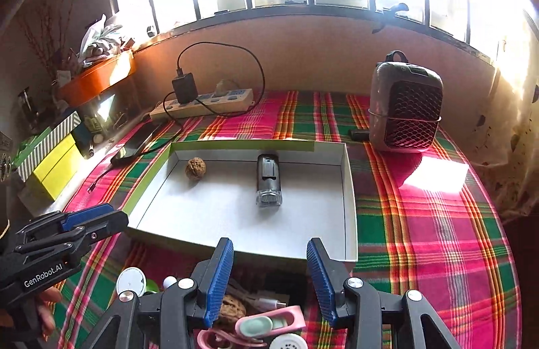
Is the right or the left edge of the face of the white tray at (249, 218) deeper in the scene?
left
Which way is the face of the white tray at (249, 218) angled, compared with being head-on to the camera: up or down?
up
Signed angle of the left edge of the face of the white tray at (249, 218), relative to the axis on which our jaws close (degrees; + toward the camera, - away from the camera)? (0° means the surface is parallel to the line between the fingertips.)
-6
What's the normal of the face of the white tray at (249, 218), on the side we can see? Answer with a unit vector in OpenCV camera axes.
(-0.10, -0.72, -0.69)
